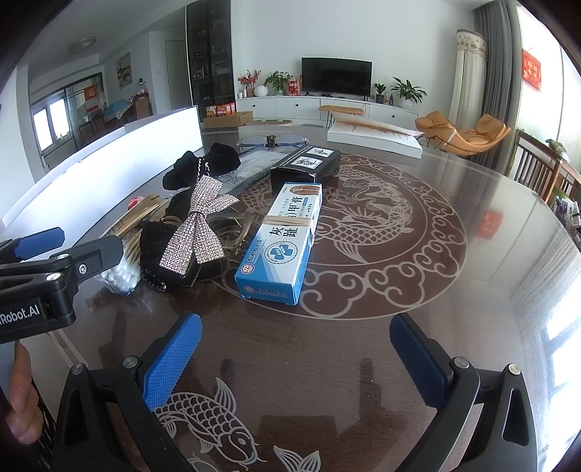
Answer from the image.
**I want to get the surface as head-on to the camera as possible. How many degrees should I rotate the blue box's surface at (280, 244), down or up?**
turn it down by 50 deg

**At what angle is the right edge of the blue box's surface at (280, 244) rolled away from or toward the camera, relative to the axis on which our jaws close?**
toward the camera by 4 deg

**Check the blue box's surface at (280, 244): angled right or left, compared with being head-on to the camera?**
left

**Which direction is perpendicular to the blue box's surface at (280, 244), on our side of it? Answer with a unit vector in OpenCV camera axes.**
(-0.08, -0.78, -0.62)

